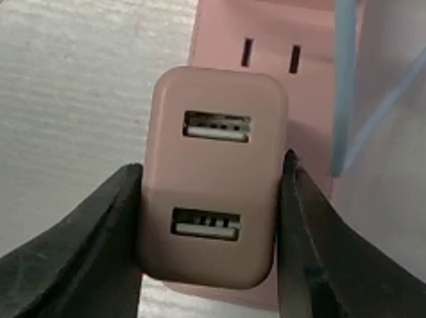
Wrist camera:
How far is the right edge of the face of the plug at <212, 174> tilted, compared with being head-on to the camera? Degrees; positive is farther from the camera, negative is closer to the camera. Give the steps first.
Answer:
Normal (right, down, forward): [-0.05, -0.02, -1.00]
Result: -3
